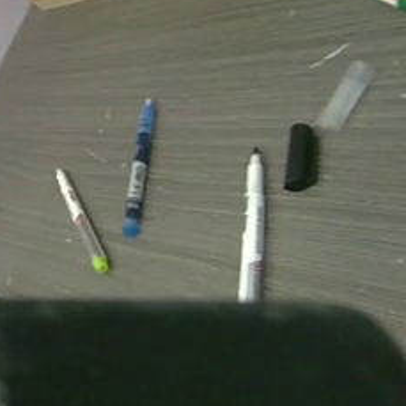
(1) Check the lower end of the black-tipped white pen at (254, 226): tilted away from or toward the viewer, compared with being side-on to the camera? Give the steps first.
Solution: Ends: lower (250, 303); upper (258, 149)
Axis, upper to lower (right, down, forward): (-0.09, 0.85, -0.52)
Result: toward the viewer
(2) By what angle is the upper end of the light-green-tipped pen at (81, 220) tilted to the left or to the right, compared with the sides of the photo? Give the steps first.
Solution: Ends: upper (57, 168); lower (106, 274)
Result: 25° to the left
